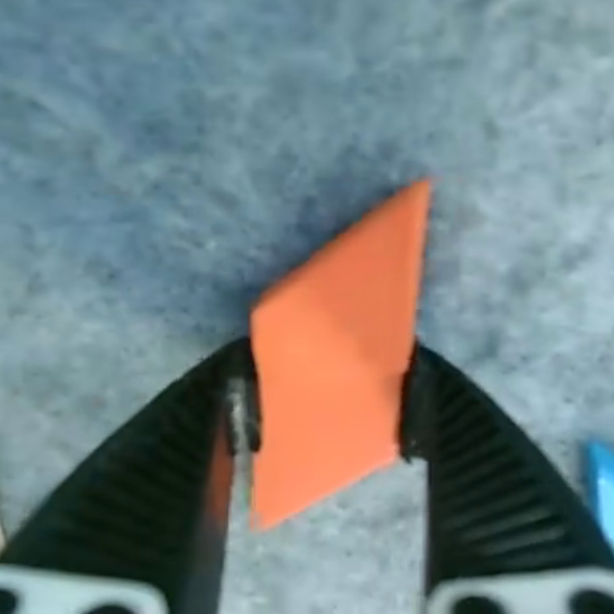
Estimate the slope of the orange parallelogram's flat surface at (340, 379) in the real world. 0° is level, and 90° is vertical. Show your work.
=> Normal (right, down, forward): x=-0.05, y=0.46, z=-0.89
Up: x=-0.09, y=0.52, z=-0.85
Result: 5°
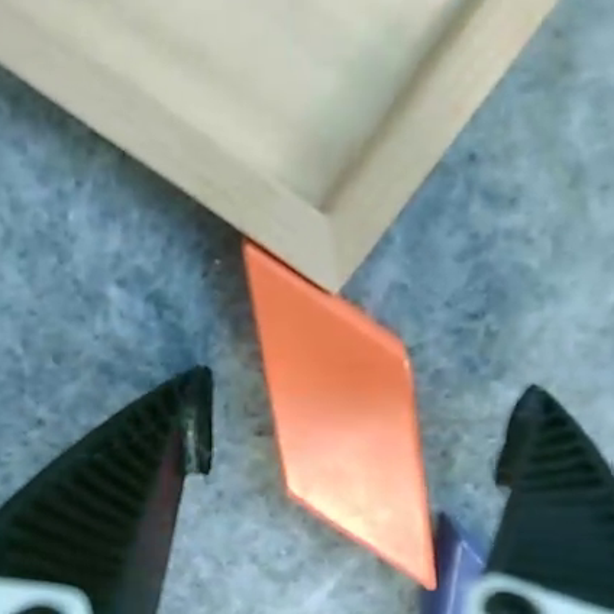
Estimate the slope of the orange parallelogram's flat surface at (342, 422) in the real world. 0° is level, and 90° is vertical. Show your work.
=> Normal (right, down, forward): x=0.11, y=0.26, z=-0.96
Up: x=0.15, y=0.31, z=-0.94
Result: 4°
